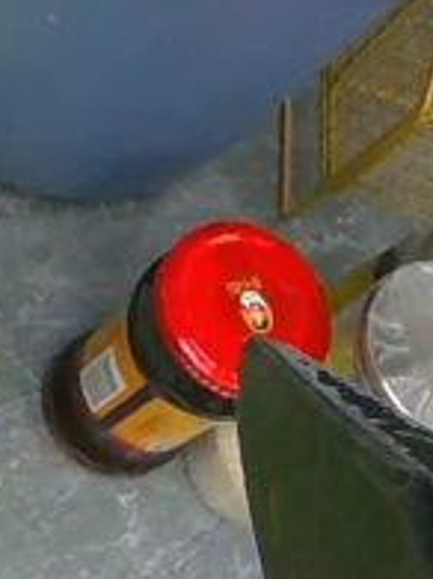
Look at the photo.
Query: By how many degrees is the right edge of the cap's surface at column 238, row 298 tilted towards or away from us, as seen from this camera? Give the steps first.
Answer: Normal (right, down, forward): (0.43, -0.36, -0.83)
Result: away from us by 28°
